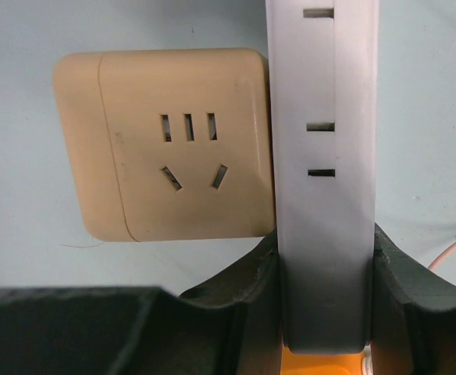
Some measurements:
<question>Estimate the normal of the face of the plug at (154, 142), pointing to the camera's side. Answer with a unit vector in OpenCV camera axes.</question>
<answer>(-0.25, 0.26, -0.93)</answer>
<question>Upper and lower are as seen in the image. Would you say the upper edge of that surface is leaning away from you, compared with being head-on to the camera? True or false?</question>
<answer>false</answer>
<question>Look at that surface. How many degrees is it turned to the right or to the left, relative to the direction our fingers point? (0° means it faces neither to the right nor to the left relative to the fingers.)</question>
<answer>right by 3 degrees</answer>
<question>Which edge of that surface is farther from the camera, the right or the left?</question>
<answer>left</answer>
